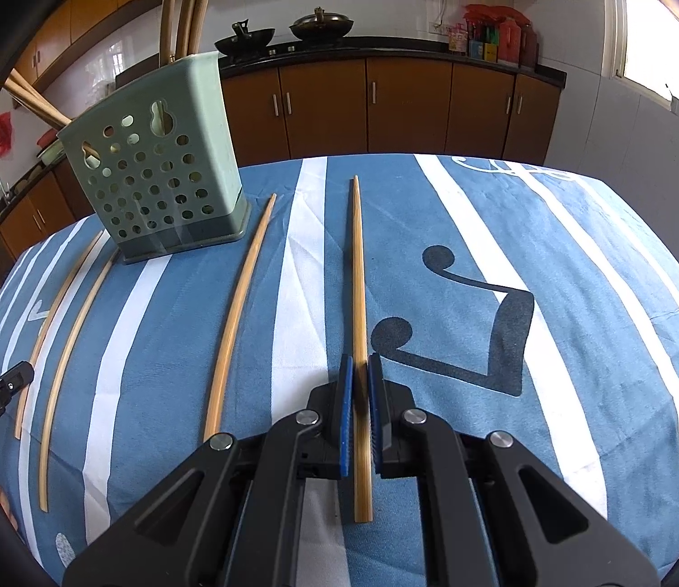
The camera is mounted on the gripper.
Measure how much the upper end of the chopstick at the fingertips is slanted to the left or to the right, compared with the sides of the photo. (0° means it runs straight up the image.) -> 1° to the left
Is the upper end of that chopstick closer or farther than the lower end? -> farther
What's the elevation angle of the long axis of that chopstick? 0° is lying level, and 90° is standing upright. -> 0°
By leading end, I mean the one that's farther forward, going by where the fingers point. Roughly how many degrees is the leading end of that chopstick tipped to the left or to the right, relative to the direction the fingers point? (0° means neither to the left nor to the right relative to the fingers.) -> 2° to the left
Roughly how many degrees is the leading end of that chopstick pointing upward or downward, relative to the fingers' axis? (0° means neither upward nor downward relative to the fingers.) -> 35° upward
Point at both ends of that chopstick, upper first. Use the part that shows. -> (356, 175) and (364, 522)
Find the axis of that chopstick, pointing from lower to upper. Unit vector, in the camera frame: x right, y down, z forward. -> (0.03, -0.76, 0.65)
